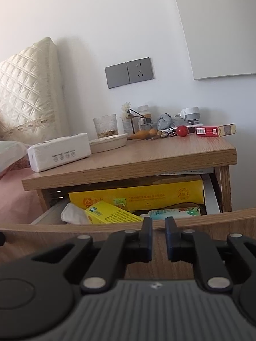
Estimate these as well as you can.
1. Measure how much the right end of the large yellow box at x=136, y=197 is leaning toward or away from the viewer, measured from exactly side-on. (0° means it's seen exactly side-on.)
toward by 15°
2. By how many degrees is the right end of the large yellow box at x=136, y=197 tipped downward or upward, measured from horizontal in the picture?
up by 3°
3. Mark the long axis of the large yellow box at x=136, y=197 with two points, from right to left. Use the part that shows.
x=203, y=193 and x=68, y=199
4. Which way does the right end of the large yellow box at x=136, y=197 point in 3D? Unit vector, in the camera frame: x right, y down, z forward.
x=0.96, y=-0.07, z=-0.26
